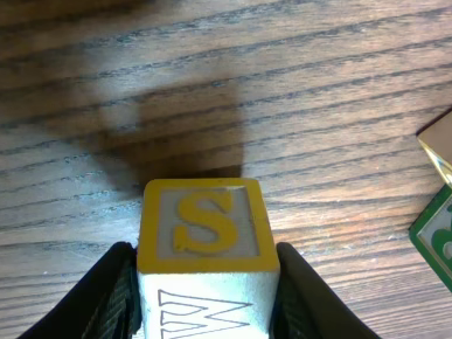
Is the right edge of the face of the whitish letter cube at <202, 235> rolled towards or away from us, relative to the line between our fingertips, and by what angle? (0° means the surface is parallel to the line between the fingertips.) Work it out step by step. Normal (right, down, forward): x=0.07, y=-0.74, z=-0.67
Line between the fingertips: x=1.00, y=0.01, z=0.09
Result: 0 degrees
